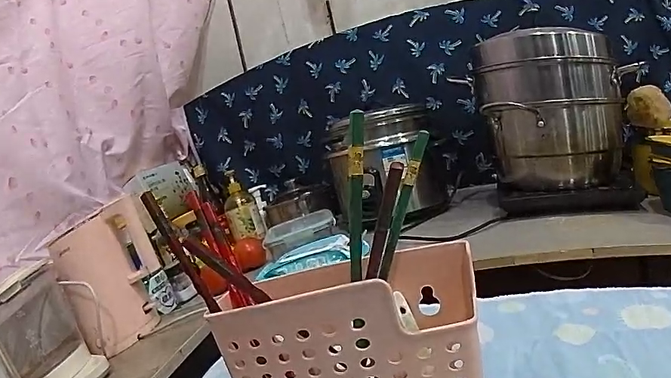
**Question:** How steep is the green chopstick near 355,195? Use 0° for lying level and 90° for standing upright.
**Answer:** 76 deg

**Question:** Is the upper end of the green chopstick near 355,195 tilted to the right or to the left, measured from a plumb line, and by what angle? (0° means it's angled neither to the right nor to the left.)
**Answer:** Right by 13 deg

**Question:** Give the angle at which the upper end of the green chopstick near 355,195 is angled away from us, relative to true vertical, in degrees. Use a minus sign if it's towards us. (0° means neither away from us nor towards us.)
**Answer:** -4

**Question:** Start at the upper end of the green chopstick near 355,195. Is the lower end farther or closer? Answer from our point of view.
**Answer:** Farther

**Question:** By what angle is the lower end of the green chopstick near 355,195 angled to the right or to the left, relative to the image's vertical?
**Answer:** 0 deg

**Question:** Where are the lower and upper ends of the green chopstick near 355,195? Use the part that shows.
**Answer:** 356,281 and 358,109

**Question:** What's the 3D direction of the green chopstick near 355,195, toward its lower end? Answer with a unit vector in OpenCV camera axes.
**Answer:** (0.04, 0.98, 0.19)

